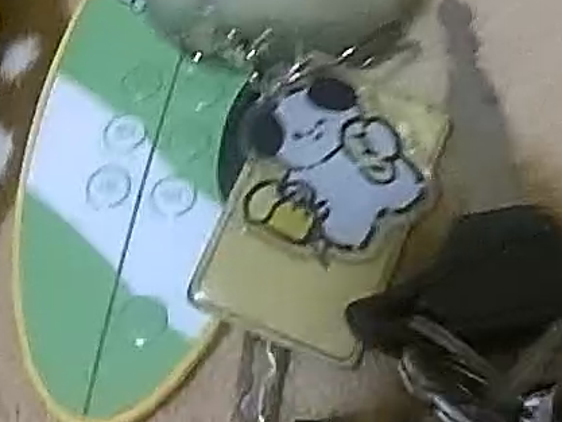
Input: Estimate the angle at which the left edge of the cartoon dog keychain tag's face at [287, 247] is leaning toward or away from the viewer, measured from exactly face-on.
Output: 12° away.
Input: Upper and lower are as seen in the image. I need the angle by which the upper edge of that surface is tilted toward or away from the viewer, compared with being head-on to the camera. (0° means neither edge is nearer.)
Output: 6° away.
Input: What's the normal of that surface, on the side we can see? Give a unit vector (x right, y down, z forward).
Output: [-0.22, -0.14, -0.97]
